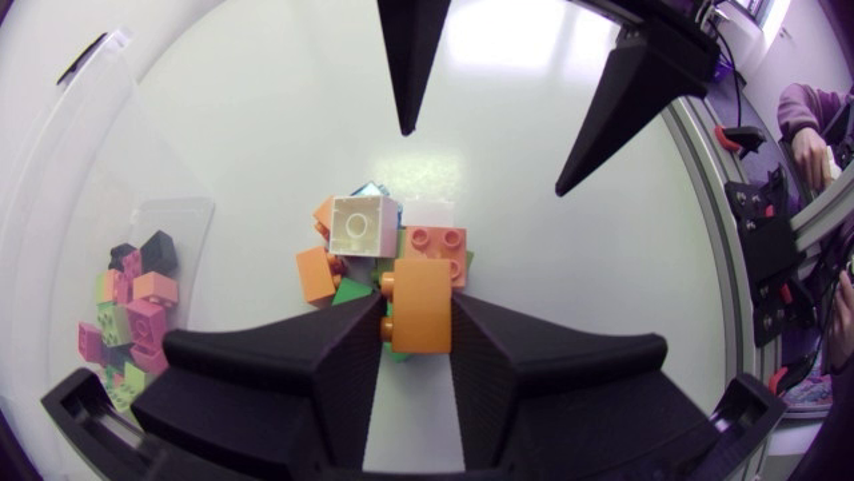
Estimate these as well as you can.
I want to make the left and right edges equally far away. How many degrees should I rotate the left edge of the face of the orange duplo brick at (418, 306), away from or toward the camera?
turn it 1 degree away from the camera
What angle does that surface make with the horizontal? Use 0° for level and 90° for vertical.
7 degrees
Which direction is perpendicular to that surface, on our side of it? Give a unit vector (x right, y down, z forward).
x=0.04, y=-0.25, z=-0.97
